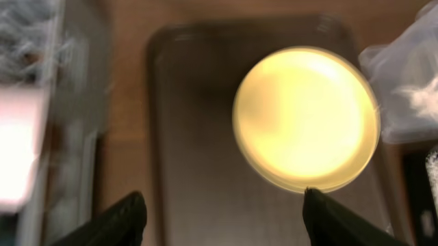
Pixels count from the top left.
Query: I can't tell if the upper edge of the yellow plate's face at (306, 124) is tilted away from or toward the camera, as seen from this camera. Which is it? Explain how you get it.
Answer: Normal (right, down, forward): (0.02, -0.22, -0.98)
Result: away
